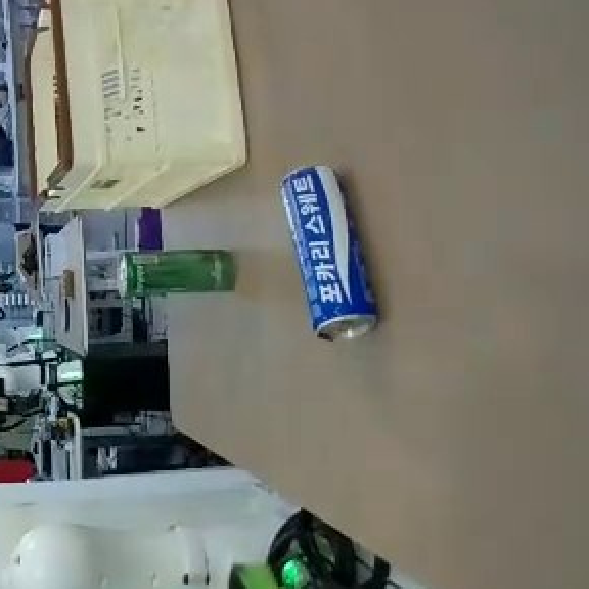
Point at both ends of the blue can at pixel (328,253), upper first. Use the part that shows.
(303,168) and (350,338)
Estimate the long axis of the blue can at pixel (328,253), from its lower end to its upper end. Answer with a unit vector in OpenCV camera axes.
(-0.23, -0.93, 0.30)
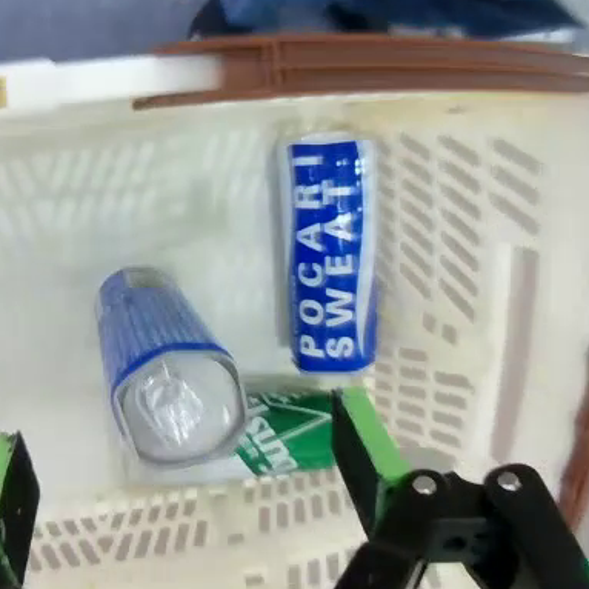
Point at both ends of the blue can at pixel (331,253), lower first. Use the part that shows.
(333,372) and (324,135)
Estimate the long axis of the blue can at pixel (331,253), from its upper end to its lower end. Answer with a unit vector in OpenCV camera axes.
(0.04, 0.95, 0.31)
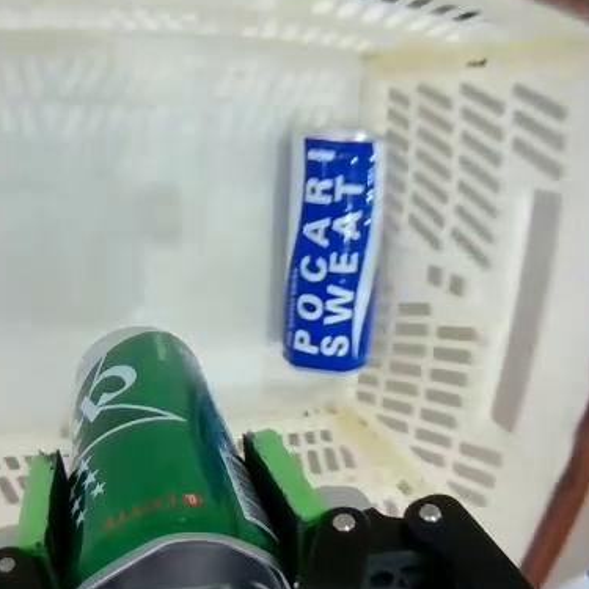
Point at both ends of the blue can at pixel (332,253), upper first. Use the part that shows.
(339,135) and (319,370)
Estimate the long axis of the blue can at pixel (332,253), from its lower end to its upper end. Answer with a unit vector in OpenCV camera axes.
(0.08, -0.96, -0.27)
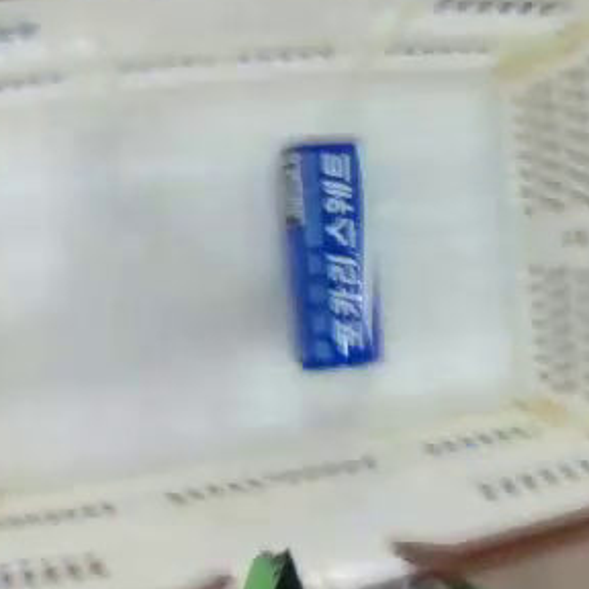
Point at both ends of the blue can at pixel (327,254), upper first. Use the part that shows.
(317,140) and (339,368)
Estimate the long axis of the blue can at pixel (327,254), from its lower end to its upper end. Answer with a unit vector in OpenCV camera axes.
(-0.11, -0.99, -0.06)
